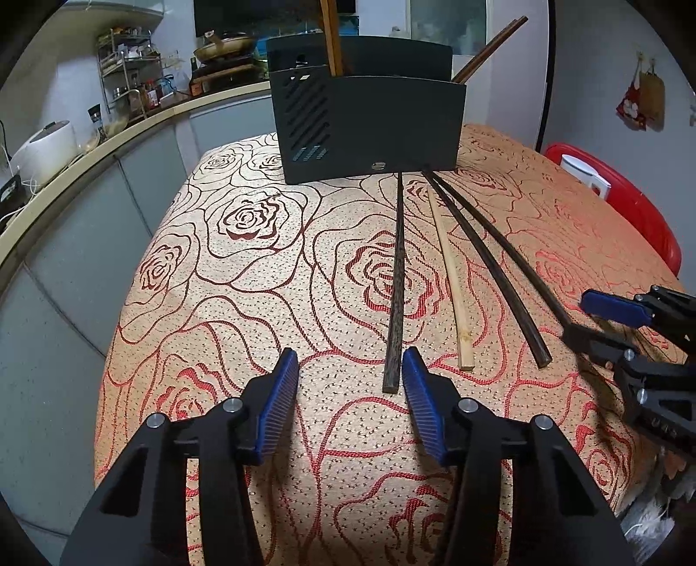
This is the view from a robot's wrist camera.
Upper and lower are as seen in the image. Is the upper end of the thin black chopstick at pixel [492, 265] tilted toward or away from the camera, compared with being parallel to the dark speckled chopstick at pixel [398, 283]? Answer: toward the camera
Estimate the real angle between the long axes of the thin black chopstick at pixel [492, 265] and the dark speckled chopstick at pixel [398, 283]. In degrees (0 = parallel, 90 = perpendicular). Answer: 15 degrees
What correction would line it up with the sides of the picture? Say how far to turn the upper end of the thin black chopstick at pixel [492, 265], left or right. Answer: turn it 32 degrees right
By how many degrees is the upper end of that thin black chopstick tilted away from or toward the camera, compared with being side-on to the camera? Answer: 44 degrees away from the camera
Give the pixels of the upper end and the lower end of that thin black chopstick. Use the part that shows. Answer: [423, 172] and [546, 366]
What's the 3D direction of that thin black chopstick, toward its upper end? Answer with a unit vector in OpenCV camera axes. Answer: x=-0.10, y=-0.71, z=0.69
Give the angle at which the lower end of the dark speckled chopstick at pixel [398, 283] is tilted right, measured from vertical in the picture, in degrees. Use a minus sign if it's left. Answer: -2
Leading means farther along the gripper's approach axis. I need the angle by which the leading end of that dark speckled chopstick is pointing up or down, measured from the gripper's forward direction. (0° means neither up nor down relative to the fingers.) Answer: 32 degrees up
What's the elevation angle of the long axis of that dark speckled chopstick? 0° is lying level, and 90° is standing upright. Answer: 1 degree
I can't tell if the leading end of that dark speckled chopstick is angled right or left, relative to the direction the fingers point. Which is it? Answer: right
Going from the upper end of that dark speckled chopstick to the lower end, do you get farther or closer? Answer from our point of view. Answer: closer
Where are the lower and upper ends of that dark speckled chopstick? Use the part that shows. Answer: [390, 393] and [400, 172]
